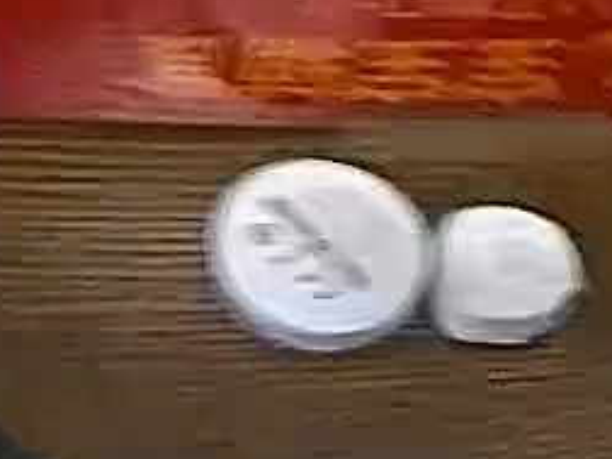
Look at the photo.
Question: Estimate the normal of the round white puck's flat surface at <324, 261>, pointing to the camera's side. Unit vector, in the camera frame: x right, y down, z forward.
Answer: x=0.13, y=-0.54, z=-0.84

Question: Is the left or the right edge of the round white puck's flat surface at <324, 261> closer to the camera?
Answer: Left.

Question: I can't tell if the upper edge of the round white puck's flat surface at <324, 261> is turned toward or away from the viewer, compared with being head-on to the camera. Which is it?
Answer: Away.

